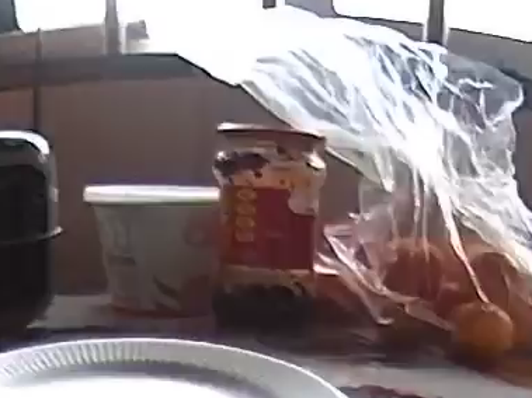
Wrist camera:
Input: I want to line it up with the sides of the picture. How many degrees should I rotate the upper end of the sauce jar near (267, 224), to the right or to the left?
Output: turn it 1° left
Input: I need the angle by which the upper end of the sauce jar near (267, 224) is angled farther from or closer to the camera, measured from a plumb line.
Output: 1° farther
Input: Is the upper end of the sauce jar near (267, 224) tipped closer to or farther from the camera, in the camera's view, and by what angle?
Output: 4° closer
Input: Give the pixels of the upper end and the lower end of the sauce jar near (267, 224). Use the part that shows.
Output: (267, 125) and (265, 325)
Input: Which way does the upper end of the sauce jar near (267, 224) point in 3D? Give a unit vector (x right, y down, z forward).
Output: (0.03, -1.00, -0.04)
